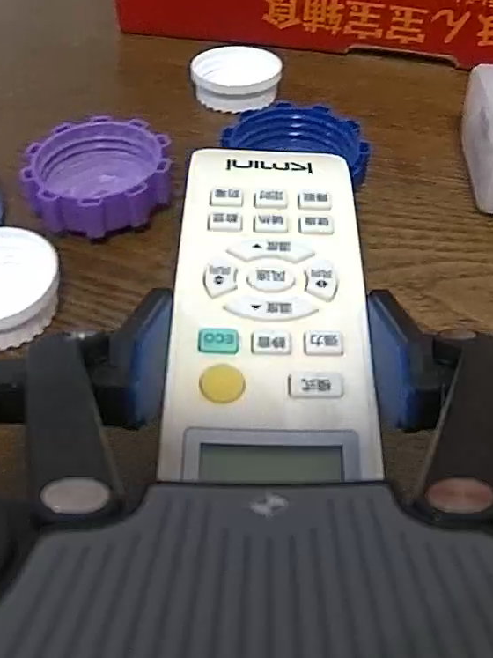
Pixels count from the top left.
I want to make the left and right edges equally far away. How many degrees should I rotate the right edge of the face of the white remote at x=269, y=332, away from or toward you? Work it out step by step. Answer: Normal (right, down, forward): x=0.02, y=-0.57, z=-0.82
Result: turn it toward me by 3 deg
